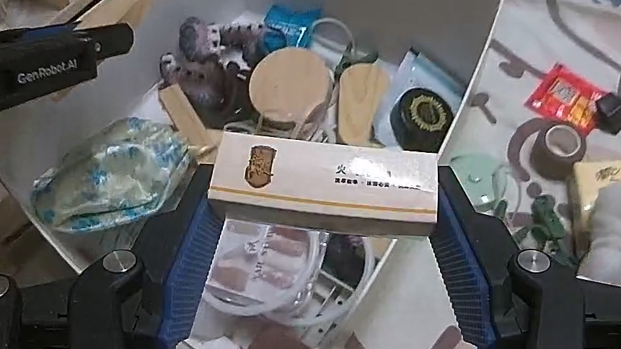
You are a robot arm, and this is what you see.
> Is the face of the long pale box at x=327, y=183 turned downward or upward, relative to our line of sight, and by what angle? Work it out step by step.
Normal (right, down, forward): [-0.02, -0.33, -0.94]
Result: Up by 18°
